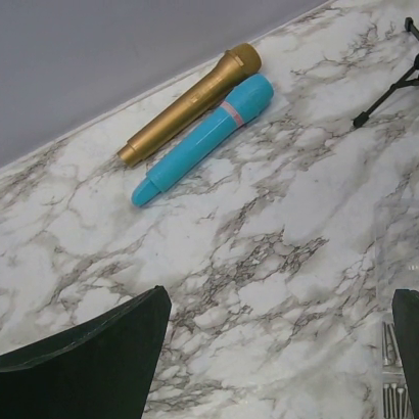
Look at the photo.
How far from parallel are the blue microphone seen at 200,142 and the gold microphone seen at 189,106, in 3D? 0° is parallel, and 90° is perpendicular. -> 3 degrees
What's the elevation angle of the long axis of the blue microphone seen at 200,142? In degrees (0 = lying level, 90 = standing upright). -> 5 degrees
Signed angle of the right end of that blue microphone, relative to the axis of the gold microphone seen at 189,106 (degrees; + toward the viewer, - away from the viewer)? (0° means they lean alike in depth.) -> -2
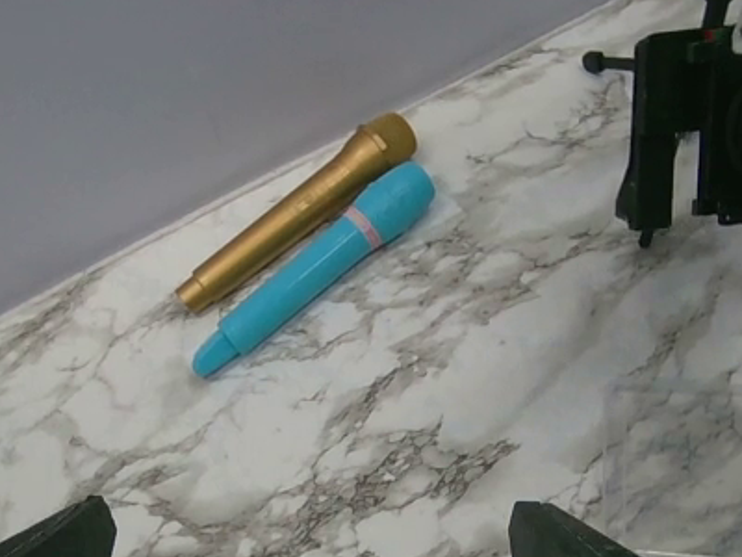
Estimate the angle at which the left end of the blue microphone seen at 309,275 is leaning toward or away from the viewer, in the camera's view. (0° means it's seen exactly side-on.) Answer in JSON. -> {"direction": "toward", "degrees": 6}
